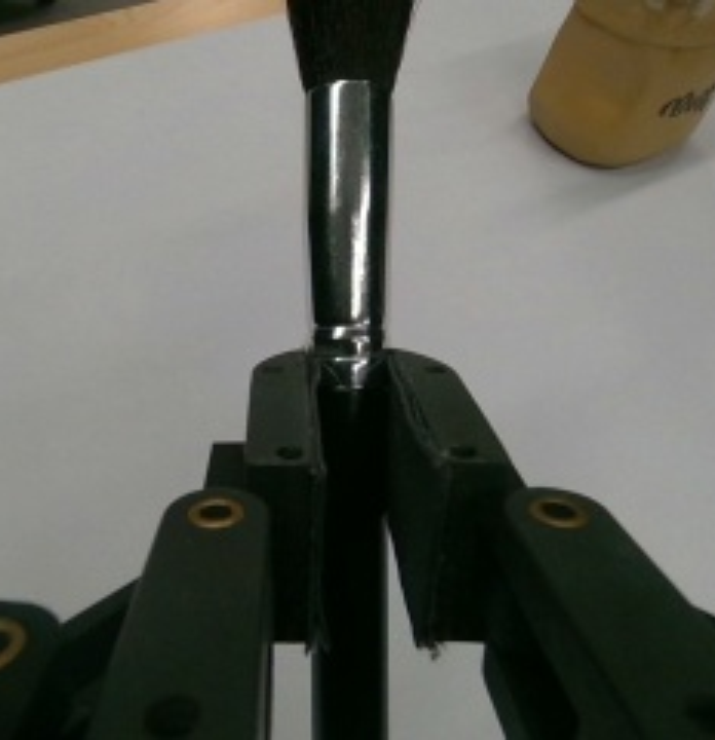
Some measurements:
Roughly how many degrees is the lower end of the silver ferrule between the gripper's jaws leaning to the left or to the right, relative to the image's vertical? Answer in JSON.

{"direction": "left", "degrees": 1}

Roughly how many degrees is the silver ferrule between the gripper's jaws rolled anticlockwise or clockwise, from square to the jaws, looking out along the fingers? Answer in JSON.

{"direction": "none", "degrees": 0}

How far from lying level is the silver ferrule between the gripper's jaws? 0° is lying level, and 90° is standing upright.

40°.

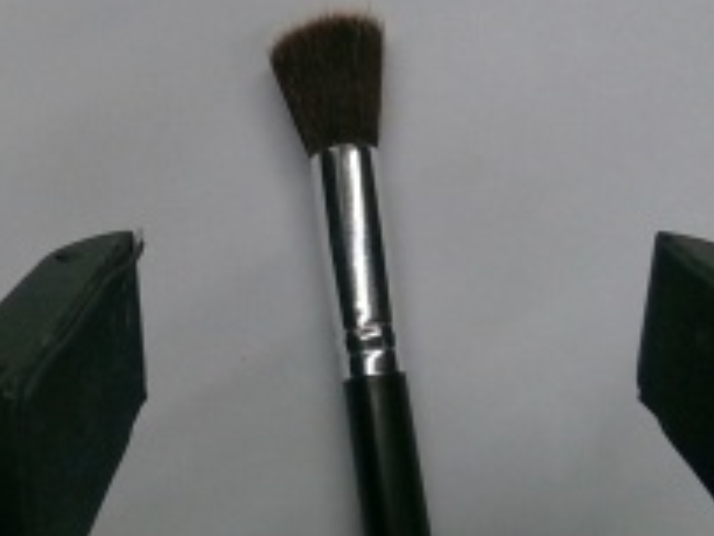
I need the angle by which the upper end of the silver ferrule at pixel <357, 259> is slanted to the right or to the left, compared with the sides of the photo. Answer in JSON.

{"direction": "left", "degrees": 8}

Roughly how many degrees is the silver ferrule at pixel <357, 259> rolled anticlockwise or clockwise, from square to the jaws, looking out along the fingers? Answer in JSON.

{"direction": "anticlockwise", "degrees": 9}

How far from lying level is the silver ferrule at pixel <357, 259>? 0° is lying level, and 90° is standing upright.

1°.

